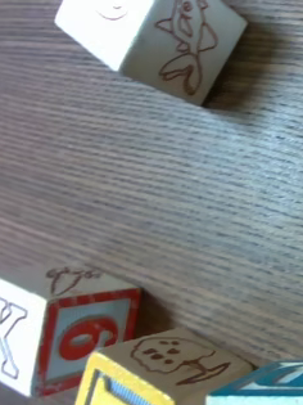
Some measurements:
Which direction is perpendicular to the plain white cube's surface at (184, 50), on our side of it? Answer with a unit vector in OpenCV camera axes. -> (0.51, 0.56, -0.66)
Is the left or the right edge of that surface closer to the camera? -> the left edge
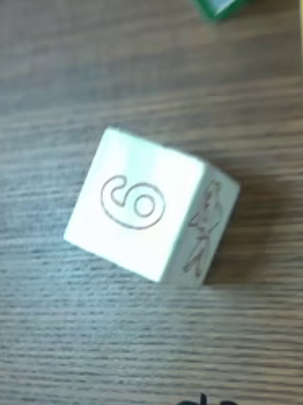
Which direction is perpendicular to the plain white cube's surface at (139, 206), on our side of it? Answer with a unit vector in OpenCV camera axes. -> (-0.42, -0.17, -0.89)
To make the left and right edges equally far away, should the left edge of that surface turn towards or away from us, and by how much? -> turn it 27 degrees towards us
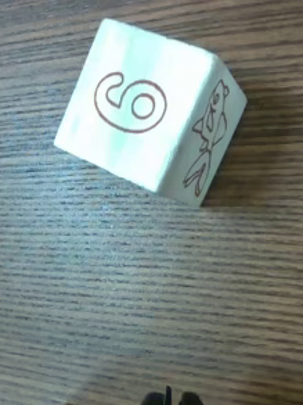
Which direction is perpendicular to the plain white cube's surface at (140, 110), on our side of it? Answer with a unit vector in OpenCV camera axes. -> (-0.41, -0.11, -0.91)
